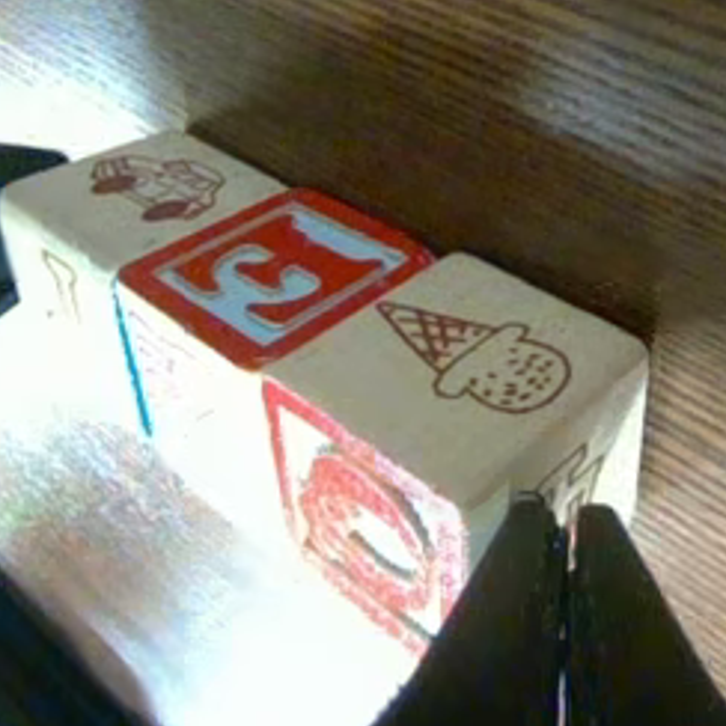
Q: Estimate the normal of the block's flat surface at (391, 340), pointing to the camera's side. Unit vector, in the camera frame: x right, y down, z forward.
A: (-0.07, -0.79, -0.61)
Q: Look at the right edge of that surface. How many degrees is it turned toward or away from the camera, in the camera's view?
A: toward by 5°
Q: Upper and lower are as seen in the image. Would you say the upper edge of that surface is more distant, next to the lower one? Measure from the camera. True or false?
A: true
